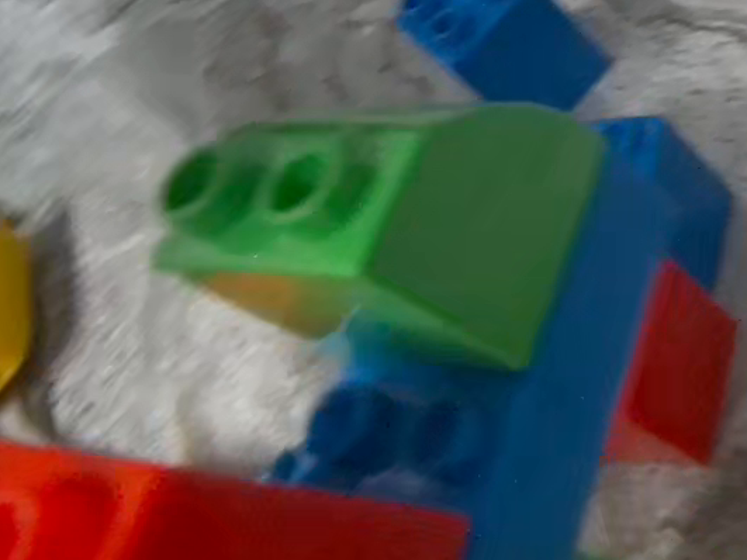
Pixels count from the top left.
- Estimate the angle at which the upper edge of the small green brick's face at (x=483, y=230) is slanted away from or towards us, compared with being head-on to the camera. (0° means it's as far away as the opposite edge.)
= towards us by 5 degrees
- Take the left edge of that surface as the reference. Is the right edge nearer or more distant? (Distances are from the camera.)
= more distant
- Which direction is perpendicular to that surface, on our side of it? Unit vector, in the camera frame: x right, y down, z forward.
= [0.63, 0.08, -0.77]
